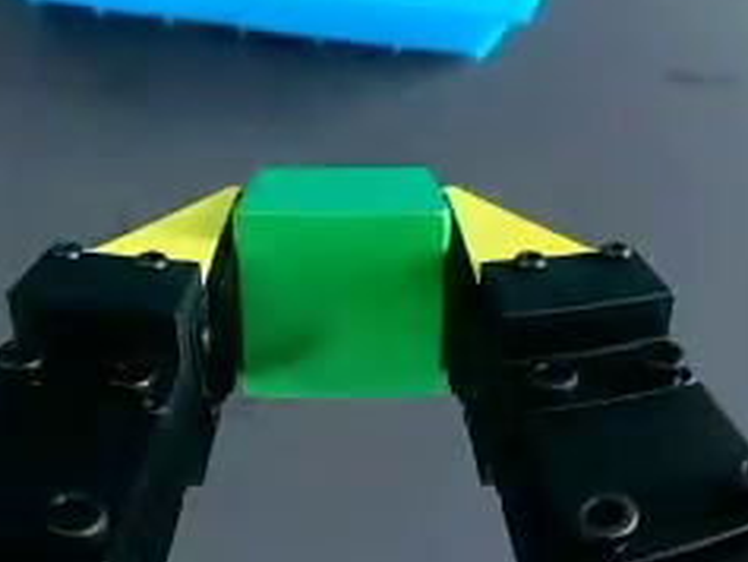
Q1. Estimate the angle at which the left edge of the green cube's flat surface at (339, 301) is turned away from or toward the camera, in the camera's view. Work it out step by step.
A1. Normal (right, down, forward): x=0.11, y=0.37, z=-0.92
Result: 3 deg toward

